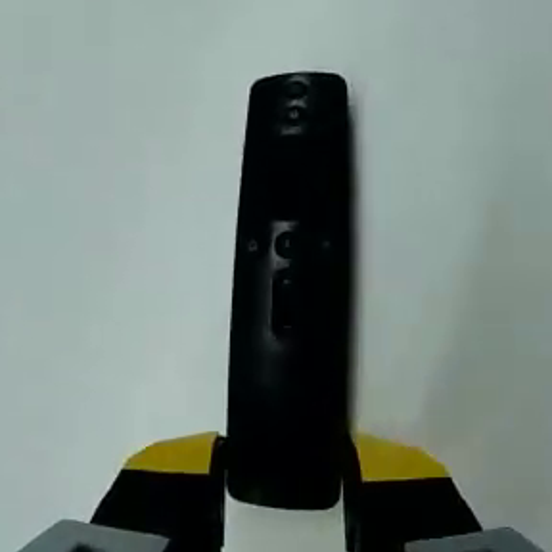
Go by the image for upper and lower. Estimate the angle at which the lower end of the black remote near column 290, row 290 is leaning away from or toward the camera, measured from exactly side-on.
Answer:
8° toward the camera.
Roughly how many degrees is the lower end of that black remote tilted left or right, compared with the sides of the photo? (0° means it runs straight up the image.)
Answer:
3° left.
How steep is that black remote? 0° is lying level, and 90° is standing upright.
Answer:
0°.
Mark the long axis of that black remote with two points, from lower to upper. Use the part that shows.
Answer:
column 279, row 508 and column 300, row 72
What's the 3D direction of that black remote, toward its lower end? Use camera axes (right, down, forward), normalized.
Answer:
[-0.05, 0.99, -0.14]
